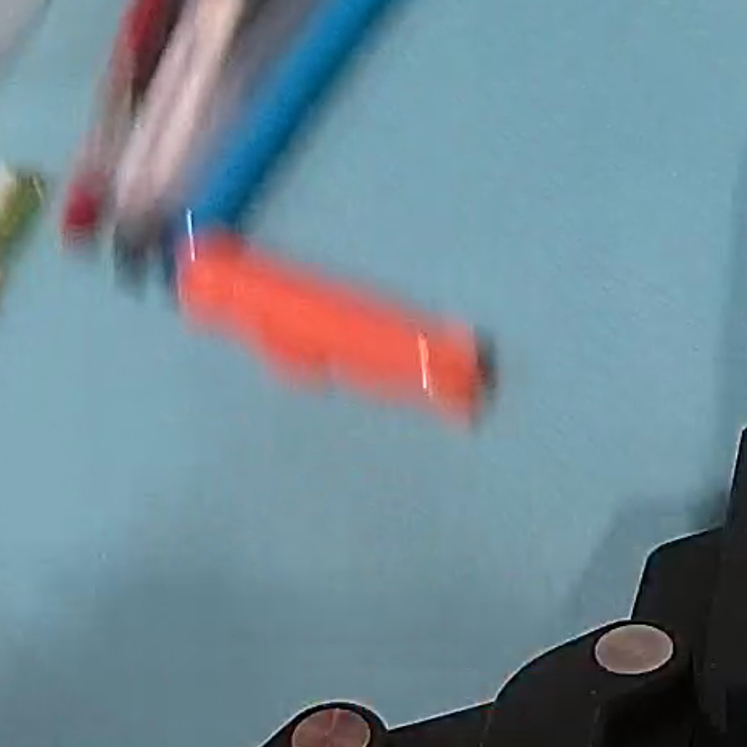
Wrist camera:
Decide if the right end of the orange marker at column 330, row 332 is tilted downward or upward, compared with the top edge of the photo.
down
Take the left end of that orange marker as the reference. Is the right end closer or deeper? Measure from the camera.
closer
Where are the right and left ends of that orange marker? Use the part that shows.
column 488, row 391 and column 176, row 268
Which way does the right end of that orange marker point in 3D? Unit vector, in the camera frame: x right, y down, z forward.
(0.81, 0.29, -0.50)
